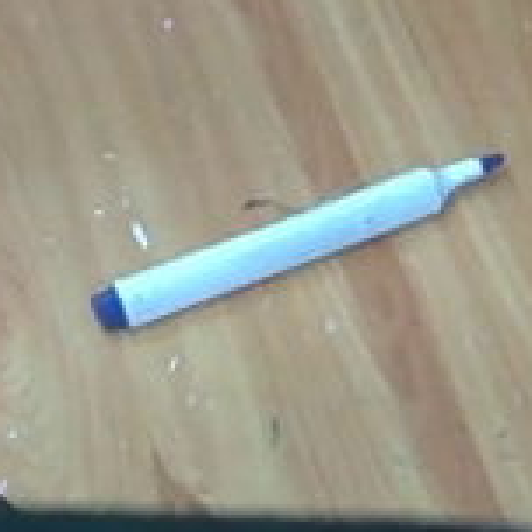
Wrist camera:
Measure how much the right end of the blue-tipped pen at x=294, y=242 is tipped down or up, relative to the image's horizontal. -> Up by 21 deg.
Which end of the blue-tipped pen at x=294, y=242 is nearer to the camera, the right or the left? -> Left.
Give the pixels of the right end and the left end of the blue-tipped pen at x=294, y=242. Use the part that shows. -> x=504, y=161 and x=97, y=317
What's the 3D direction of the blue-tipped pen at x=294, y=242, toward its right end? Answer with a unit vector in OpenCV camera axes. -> [0.91, -0.38, 0.16]
